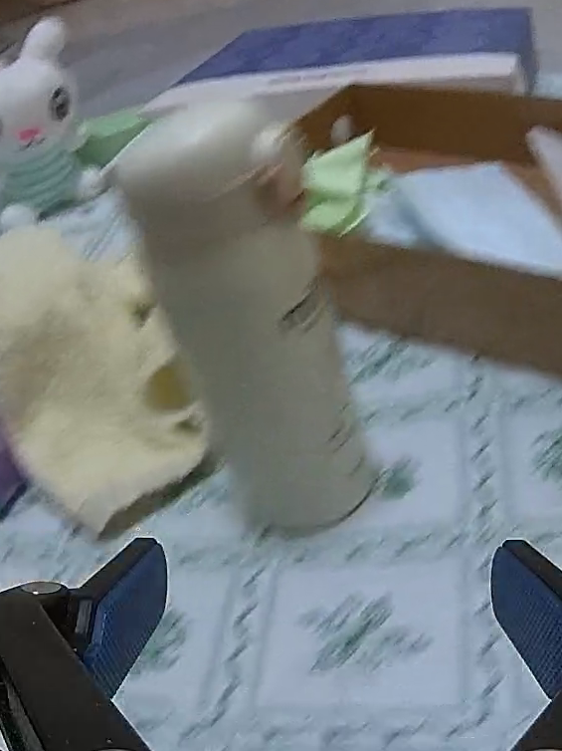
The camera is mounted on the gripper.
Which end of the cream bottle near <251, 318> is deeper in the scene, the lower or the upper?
Lower
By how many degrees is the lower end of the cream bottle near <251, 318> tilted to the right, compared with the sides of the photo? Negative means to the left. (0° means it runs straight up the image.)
16
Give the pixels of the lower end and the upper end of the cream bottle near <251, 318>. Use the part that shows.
<312, 533> and <193, 103>
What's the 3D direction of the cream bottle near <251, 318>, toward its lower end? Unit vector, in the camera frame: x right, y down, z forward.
(0.22, 0.80, 0.56)
